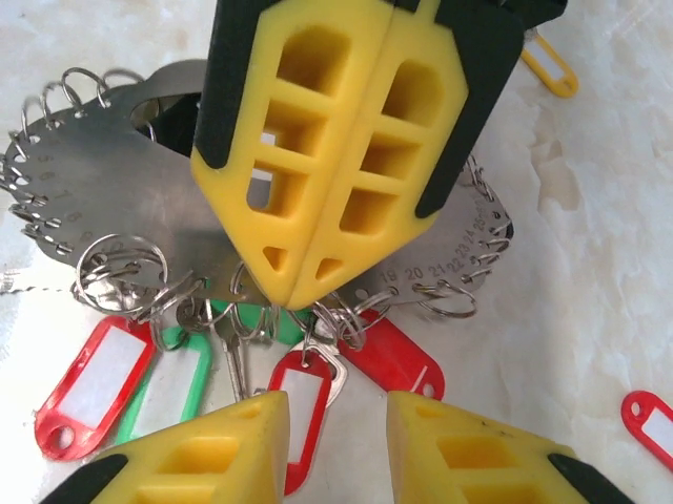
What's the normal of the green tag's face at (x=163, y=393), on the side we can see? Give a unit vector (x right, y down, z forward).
(0.26, -0.28, -0.92)
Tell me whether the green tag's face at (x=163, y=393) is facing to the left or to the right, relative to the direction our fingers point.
to the right
